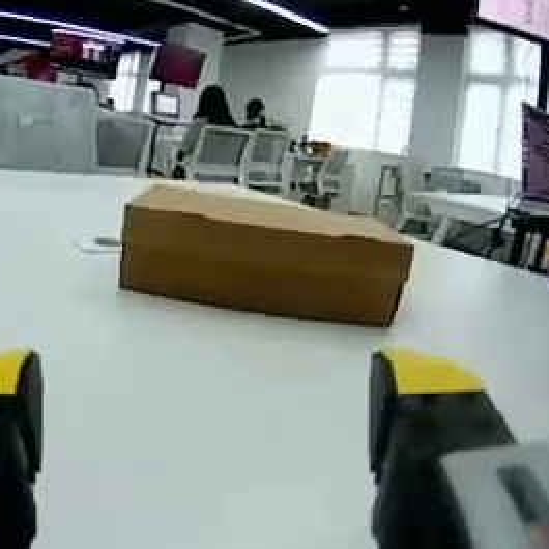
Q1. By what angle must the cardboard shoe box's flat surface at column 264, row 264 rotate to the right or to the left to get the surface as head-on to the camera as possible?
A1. turn it to the left by 1°

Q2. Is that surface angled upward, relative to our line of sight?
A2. no

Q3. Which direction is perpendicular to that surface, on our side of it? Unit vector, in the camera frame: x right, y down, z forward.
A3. [0.05, 0.38, -0.92]

